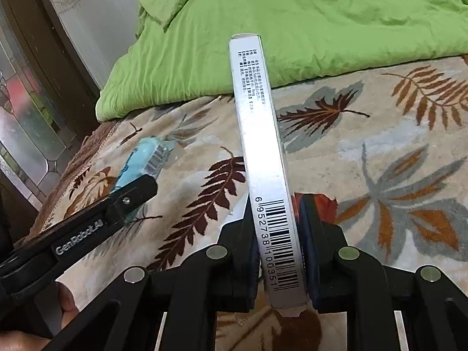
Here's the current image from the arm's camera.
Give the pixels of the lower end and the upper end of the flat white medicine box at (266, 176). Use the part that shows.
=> (292, 317) and (244, 33)
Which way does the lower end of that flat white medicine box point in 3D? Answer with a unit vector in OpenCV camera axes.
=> (0.14, 0.98, -0.12)
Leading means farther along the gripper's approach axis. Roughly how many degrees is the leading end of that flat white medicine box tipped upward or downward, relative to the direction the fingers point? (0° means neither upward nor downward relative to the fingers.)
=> up by 60°
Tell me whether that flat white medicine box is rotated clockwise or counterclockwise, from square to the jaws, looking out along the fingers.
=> CCW
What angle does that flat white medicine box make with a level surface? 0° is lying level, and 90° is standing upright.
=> 39°
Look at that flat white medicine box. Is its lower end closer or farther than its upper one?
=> closer
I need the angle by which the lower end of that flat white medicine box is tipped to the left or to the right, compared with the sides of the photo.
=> right by 10°
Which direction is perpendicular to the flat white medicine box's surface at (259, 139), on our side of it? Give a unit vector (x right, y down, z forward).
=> (-0.21, -0.12, -0.97)
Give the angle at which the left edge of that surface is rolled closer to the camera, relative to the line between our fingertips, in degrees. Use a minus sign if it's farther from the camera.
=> -3
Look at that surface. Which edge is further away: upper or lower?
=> upper
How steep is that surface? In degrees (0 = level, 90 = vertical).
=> 39°
